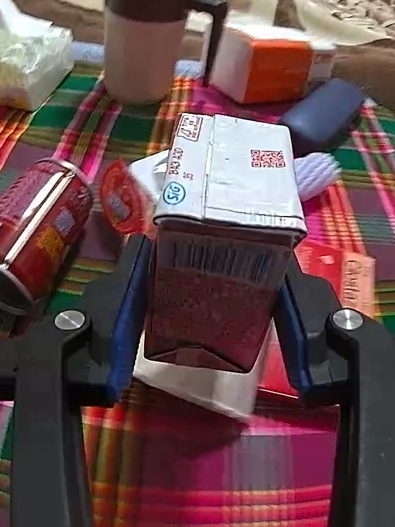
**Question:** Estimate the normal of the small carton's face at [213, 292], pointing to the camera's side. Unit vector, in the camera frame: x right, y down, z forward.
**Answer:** x=-0.13, y=0.71, z=-0.69

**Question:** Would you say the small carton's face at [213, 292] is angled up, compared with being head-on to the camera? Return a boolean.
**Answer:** false

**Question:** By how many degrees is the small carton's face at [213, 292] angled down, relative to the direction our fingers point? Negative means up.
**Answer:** 13

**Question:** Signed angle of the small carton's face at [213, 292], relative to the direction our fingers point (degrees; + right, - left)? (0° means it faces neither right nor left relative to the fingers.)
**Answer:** -7

